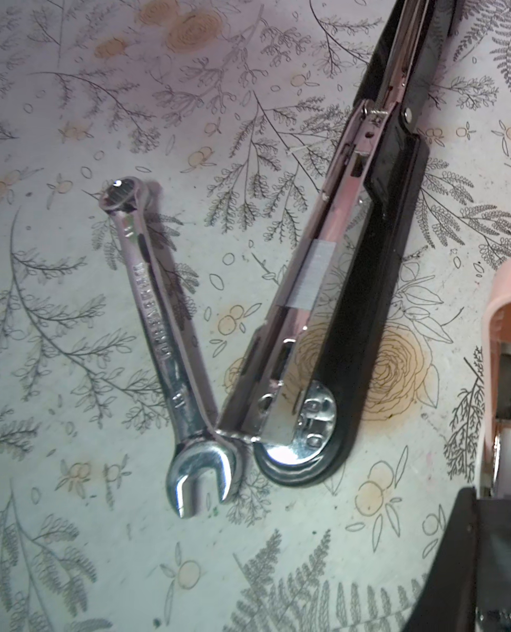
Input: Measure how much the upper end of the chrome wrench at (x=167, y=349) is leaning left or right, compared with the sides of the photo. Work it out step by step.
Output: Ends: upper (x=115, y=177); lower (x=214, y=507)
Result: left by 17°
